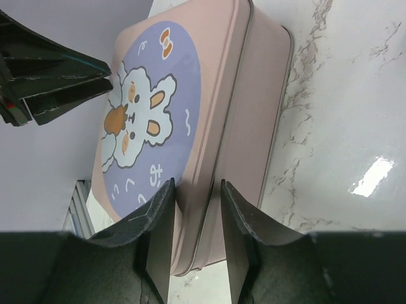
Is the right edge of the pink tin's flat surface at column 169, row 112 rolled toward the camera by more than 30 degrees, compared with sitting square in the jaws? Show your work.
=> Normal (right, down, forward): [-0.74, -0.12, -0.66]
Line between the fingertips: [1.00, -0.01, 0.01]
Result: yes
